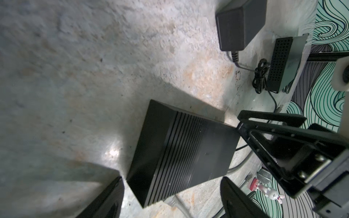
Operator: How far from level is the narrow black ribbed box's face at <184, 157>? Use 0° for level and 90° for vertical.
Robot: 1 deg
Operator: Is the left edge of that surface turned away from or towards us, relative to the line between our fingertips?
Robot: towards
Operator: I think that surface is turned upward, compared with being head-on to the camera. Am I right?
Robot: no
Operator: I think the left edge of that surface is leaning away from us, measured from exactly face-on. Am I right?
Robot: no
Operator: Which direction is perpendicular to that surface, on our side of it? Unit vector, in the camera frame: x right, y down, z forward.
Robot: [0.64, 0.25, -0.72]
